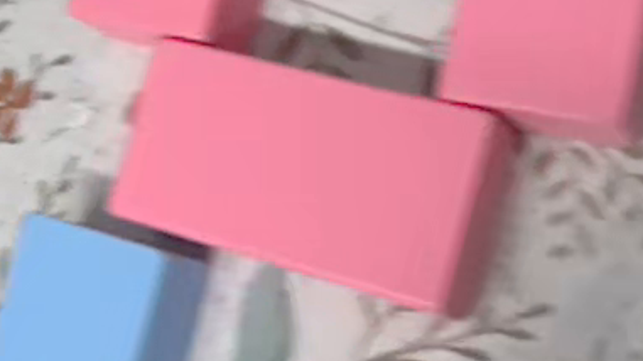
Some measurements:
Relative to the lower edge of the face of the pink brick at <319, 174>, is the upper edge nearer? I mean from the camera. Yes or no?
no
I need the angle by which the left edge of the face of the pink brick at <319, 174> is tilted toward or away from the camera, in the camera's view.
away by 25°
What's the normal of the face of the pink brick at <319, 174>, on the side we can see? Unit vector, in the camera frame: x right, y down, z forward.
(-0.41, -0.19, -0.89)
